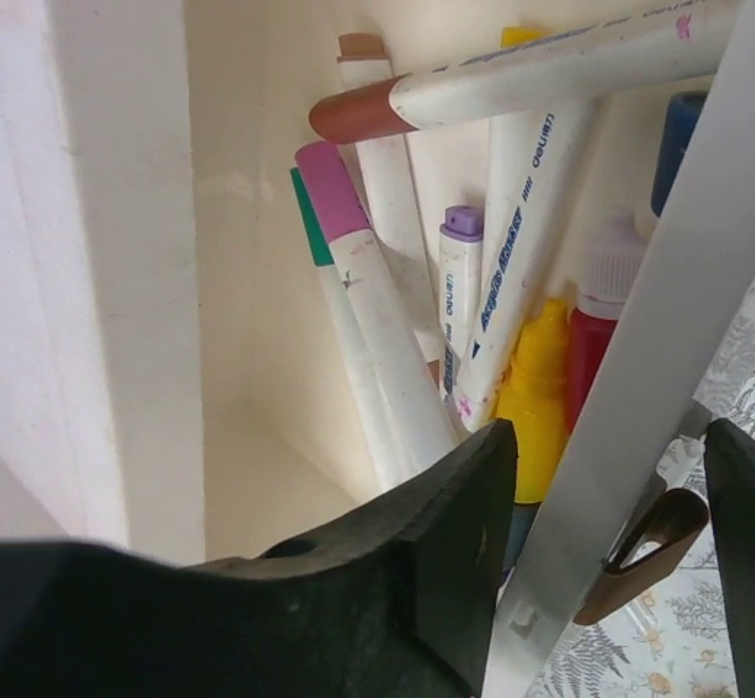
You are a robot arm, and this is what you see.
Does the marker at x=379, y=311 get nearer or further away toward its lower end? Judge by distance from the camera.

nearer

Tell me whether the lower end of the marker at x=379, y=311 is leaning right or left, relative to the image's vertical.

right

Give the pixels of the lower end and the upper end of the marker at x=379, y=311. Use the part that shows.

x=437, y=465 and x=316, y=142

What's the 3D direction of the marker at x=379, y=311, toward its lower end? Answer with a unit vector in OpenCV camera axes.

[0.32, 0.92, -0.22]

